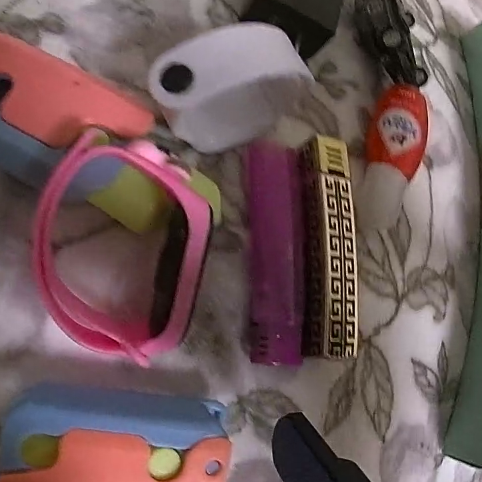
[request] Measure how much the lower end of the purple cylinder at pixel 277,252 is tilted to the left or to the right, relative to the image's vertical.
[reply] 2 degrees right.
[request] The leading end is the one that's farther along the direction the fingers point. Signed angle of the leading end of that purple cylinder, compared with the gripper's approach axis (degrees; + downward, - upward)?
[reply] -71
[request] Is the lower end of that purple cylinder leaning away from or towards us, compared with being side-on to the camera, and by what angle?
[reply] 11 degrees towards.
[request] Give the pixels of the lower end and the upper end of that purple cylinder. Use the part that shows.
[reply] 276,365 and 269,140
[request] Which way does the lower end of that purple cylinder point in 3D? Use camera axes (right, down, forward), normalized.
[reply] x=0.02, y=0.98, z=-0.21
